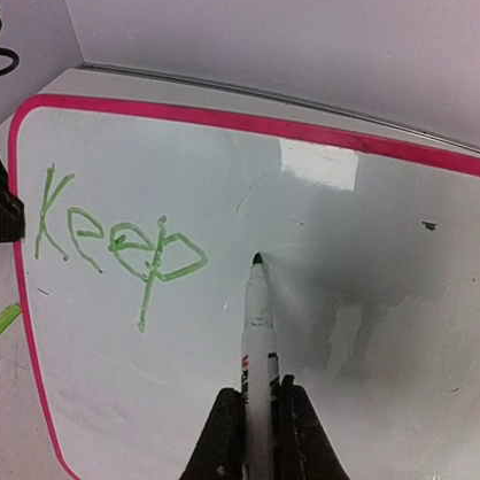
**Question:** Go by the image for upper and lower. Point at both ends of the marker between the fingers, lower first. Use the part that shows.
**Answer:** (259, 479) and (260, 253)

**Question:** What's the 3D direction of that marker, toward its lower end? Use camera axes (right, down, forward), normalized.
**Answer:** [-0.05, 0.44, -0.90]

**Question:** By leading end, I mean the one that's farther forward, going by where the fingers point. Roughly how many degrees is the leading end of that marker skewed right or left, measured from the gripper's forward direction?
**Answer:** 0°

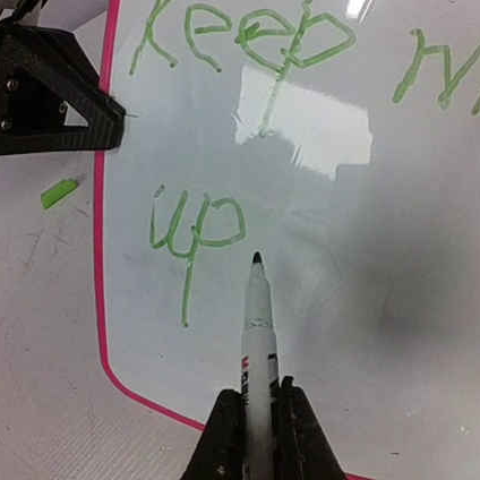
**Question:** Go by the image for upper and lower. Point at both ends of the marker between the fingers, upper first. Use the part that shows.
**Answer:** (257, 253) and (262, 479)

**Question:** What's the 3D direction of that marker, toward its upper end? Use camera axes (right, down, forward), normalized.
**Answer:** [0.03, -0.57, 0.82]

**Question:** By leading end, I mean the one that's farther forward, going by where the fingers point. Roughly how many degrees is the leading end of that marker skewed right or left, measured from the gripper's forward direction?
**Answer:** 1° left

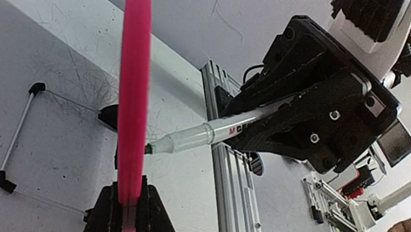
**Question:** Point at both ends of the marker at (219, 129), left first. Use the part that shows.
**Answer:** (145, 152) and (291, 101)

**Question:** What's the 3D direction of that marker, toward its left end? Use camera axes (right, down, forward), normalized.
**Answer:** [-0.78, 0.23, -0.58]

